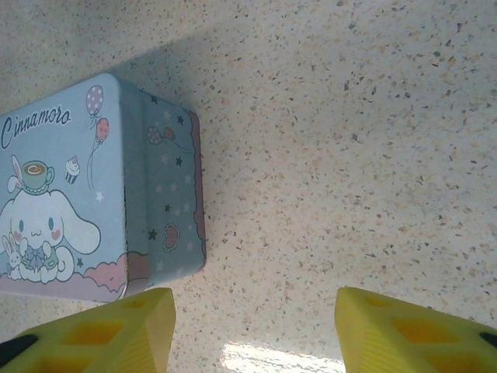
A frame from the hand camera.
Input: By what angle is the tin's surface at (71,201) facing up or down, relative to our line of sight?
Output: 0°
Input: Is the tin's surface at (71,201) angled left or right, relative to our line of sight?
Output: left
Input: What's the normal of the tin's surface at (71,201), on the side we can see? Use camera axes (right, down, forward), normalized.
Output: x=-0.46, y=-0.04, z=-0.89
